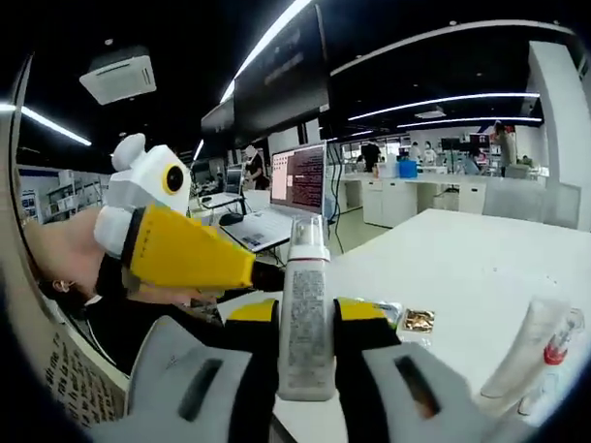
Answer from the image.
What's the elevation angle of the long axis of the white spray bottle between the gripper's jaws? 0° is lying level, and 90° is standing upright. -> 29°.
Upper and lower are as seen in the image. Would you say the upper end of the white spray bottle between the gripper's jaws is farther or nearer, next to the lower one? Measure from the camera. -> Farther.
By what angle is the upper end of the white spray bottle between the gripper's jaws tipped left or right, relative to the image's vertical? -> 1° right.
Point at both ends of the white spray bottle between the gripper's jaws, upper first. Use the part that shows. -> column 308, row 214 and column 304, row 401
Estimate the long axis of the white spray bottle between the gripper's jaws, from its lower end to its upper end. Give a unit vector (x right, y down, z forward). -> (0.06, -0.71, 0.70)
